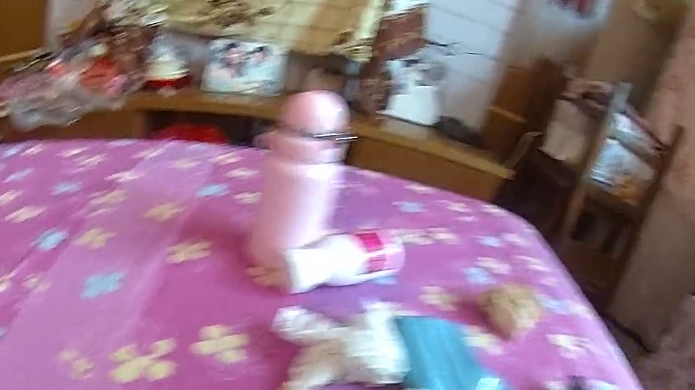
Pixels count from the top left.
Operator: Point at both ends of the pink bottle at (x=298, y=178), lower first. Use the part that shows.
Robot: (x=279, y=270) and (x=320, y=89)
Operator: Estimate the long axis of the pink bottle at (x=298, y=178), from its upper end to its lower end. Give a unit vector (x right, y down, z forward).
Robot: [-0.25, 0.94, 0.22]
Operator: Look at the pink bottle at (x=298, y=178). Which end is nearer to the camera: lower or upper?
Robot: The upper end.
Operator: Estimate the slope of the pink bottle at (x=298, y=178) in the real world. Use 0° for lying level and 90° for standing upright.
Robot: 82 degrees.
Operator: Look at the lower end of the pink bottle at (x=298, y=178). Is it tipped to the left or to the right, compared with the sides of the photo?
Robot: To the left.
